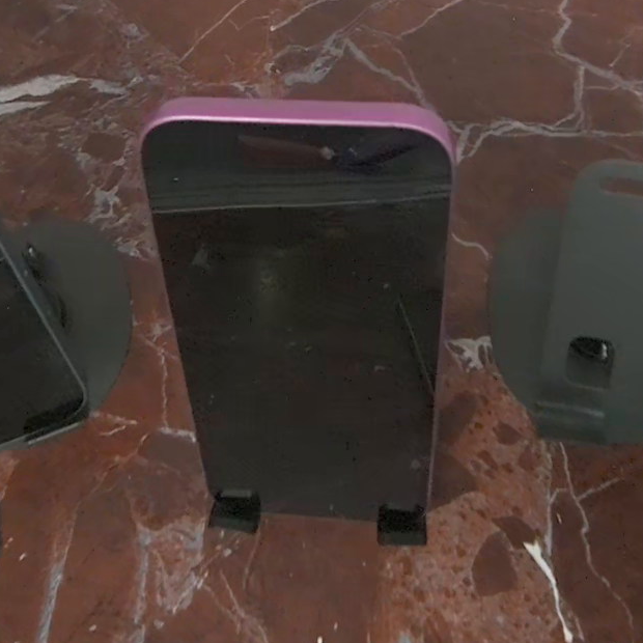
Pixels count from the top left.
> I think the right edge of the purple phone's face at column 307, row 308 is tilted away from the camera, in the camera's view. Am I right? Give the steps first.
Normal (right, down, forward): (-0.10, 0.76, -0.64)
Result: No
